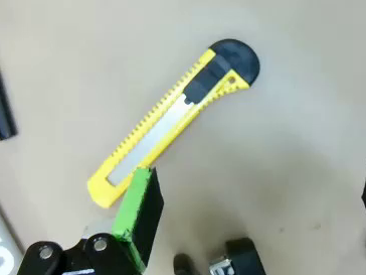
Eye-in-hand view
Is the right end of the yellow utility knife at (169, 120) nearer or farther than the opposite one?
Nearer

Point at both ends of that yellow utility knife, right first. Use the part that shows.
(248, 45) and (90, 196)

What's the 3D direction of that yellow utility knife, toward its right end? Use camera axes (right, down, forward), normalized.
(0.72, -0.68, -0.15)

